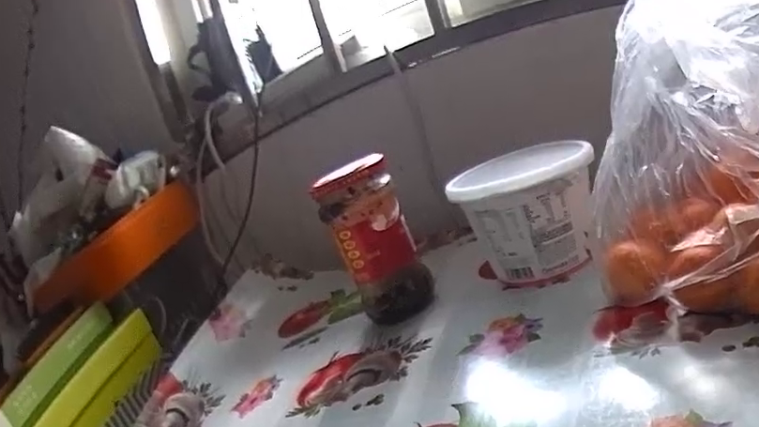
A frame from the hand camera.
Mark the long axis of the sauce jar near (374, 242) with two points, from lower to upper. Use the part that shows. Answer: (407, 318) and (343, 166)
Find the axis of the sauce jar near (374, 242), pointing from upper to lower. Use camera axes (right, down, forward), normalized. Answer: x=0.39, y=0.90, z=0.18
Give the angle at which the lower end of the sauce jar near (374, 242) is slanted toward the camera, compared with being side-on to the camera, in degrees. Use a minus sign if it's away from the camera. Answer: -13
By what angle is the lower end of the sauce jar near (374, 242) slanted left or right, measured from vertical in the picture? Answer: Right by 23 degrees.
